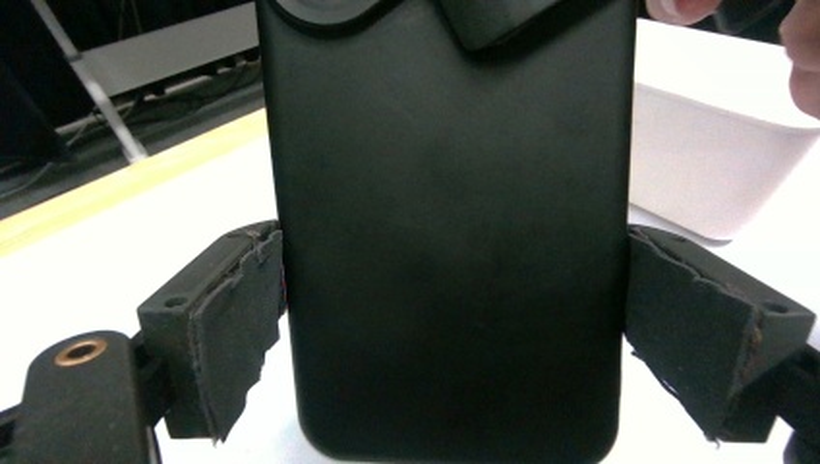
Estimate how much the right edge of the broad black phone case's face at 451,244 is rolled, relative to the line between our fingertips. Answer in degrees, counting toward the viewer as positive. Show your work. Normal (right, down, forward): (-0.07, 0.14, -0.99)
Line between the fingertips: (1.00, 0.00, 0.00)
Result: 4
